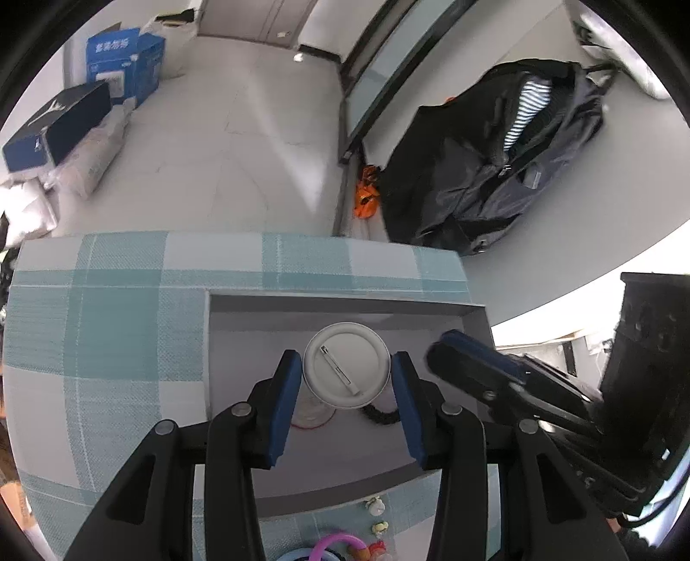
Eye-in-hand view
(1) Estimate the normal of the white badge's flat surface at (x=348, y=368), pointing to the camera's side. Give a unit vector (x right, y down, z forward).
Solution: [0.00, -0.41, -0.91]
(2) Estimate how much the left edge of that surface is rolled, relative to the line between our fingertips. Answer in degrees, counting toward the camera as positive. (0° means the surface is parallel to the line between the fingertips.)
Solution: -1
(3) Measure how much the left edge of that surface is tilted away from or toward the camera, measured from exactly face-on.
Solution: 1 degree toward the camera.
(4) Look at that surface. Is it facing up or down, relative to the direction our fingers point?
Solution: Up.
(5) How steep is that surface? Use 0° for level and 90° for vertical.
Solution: 27 degrees.
